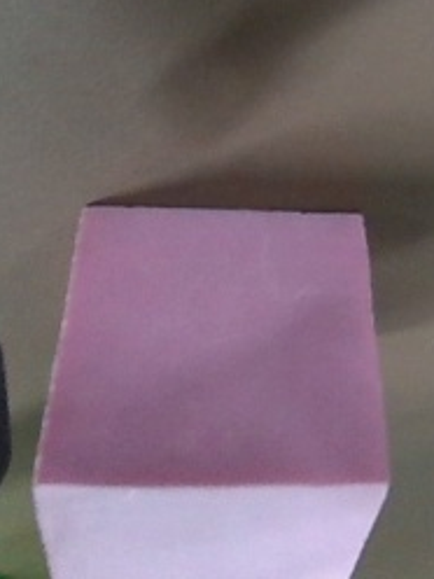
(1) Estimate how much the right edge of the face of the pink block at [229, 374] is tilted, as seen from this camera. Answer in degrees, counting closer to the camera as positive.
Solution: -3
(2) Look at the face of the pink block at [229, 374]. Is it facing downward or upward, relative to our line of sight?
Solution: Up
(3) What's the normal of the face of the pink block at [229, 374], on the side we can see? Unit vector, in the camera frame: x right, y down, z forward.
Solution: x=0.04, y=-0.52, z=-0.85
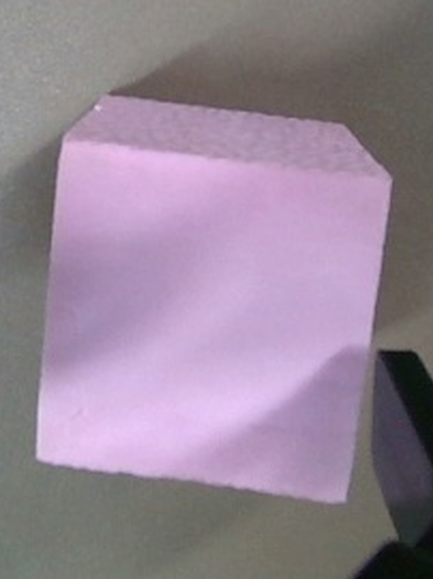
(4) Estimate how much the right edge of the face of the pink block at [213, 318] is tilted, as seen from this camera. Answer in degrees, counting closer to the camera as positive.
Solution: 0
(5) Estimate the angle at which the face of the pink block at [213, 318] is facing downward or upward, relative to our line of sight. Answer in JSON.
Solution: {"direction": "down", "degrees": 22}
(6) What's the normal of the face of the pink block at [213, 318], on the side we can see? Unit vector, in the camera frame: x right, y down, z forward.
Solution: x=0.00, y=0.34, z=-0.94
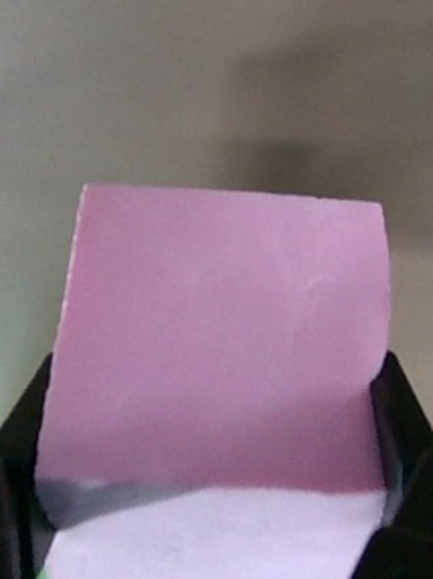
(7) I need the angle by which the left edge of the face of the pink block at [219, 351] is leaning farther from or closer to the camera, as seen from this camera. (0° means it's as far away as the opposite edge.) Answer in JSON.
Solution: {"direction": "closer", "degrees": 5}
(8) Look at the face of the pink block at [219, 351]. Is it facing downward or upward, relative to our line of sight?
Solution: Up
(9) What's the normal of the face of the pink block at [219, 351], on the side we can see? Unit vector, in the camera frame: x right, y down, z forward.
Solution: x=0.08, y=-0.44, z=-0.89
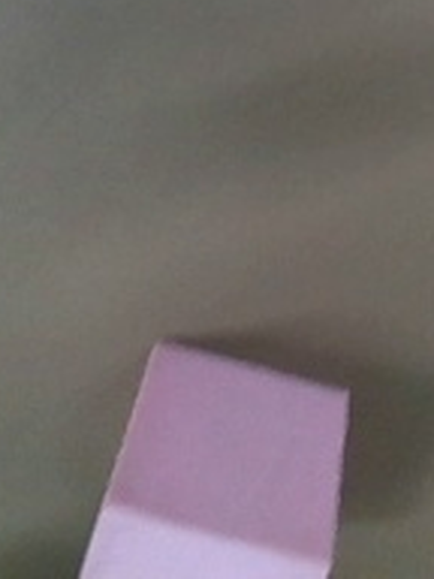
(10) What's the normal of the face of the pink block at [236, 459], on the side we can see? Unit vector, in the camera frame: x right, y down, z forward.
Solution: x=0.17, y=-0.70, z=-0.69
